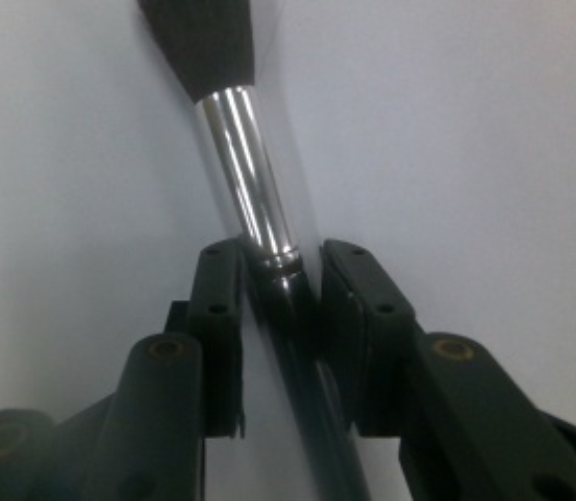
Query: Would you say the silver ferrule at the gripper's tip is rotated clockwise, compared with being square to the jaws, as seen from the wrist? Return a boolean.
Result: false
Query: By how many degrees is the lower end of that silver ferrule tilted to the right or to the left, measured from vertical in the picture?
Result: right by 17 degrees
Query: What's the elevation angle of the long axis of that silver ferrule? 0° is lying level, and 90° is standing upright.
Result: 1 degree
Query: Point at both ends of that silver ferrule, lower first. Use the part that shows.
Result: (278,269) and (222,90)
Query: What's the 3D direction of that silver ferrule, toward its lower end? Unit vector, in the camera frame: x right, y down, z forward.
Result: (0.30, 0.95, 0.07)
